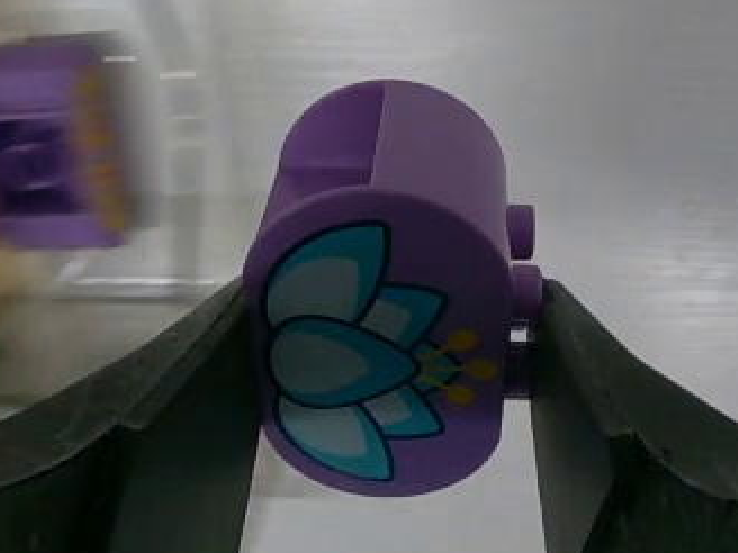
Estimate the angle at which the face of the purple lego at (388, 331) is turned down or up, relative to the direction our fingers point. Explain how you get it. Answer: Normal (right, down, forward): (-0.10, 0.63, -0.77)
Fingers: (0.05, -0.83, 0.56)
Result: up by 17°
